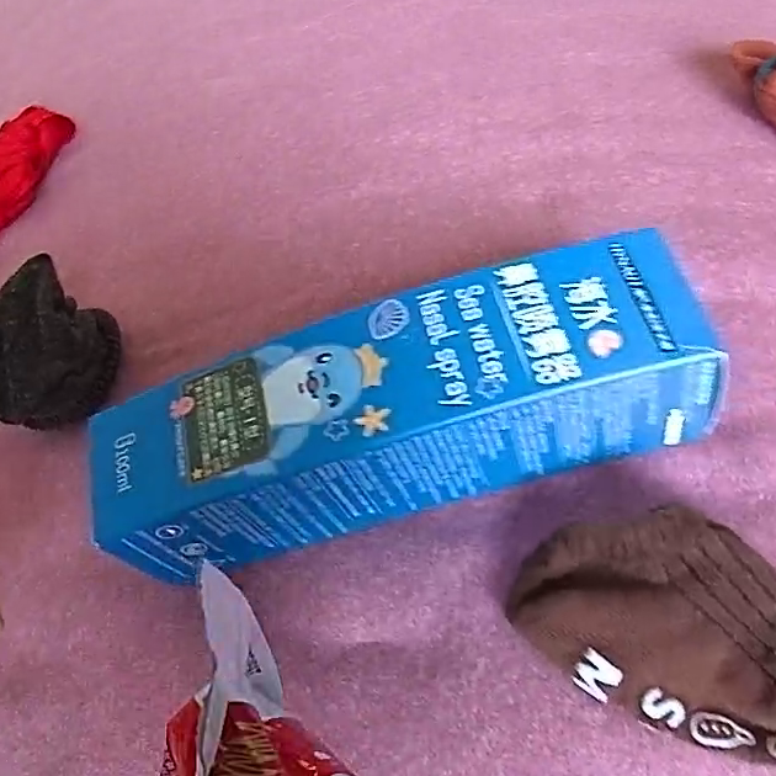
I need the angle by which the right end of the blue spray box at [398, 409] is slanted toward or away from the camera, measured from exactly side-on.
7° toward.

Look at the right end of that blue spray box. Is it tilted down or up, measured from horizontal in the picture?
Up.

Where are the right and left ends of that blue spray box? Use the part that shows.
[716, 322] and [86, 525]

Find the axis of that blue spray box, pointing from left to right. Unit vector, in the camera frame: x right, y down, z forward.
[0.94, -0.33, -0.10]

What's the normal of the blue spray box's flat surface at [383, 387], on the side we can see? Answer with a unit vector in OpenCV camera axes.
[-0.27, -0.51, -0.81]

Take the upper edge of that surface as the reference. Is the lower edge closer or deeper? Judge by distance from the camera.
Closer.

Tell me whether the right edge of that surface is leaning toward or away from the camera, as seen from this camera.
Toward.

